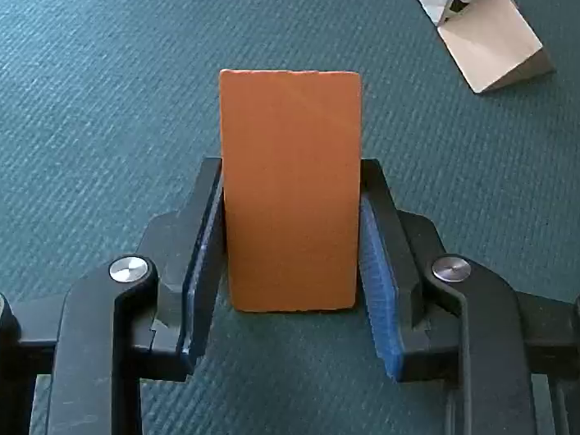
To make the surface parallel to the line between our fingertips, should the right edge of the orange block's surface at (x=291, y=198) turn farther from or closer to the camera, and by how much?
turn it closer to the camera by 1°

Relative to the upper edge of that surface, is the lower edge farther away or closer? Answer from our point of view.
farther away

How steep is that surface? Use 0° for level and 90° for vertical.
44°

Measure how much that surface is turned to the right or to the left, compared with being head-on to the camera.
right by 1°

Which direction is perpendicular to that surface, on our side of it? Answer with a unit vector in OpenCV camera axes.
[0.01, 0.39, -0.92]

